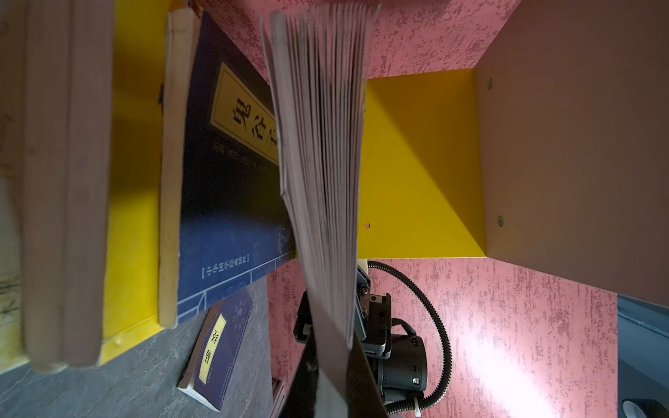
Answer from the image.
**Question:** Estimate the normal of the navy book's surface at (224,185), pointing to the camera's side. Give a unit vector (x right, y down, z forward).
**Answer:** [0.98, 0.05, -0.18]

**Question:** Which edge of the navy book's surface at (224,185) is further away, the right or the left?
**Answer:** the right edge

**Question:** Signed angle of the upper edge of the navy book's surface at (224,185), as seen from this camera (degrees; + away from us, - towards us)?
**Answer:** -2

